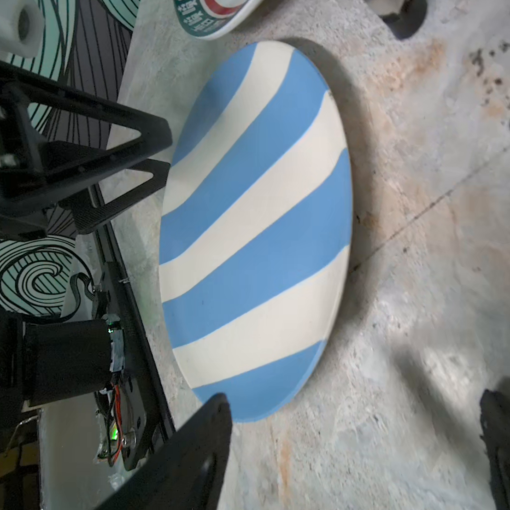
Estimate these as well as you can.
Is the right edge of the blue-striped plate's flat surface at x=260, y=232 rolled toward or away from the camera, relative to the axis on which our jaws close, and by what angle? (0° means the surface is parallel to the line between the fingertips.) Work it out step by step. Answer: Normal (right, down, forward): [-0.84, -0.01, -0.55]
Line between the fingertips: [0.96, 0.01, -0.29]
Result: toward the camera by 40°
